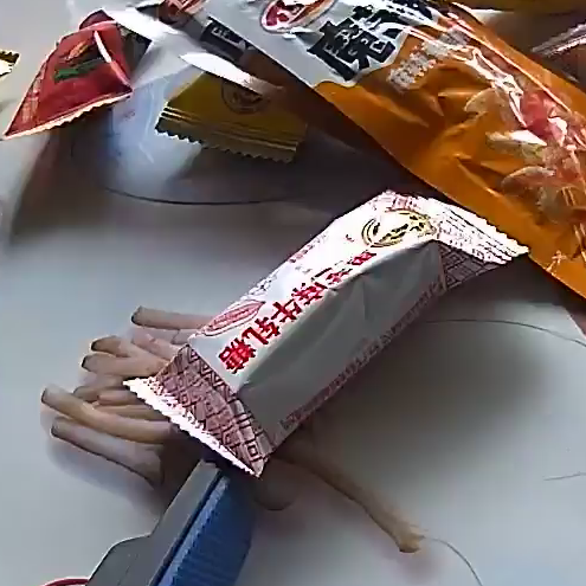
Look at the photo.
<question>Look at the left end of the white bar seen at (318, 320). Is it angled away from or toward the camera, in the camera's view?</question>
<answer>toward</answer>
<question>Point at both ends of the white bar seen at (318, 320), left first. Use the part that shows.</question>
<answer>(172, 447) and (467, 195)</answer>
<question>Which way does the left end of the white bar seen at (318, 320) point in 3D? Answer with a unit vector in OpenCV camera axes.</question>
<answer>[-0.75, 0.62, -0.23]</answer>
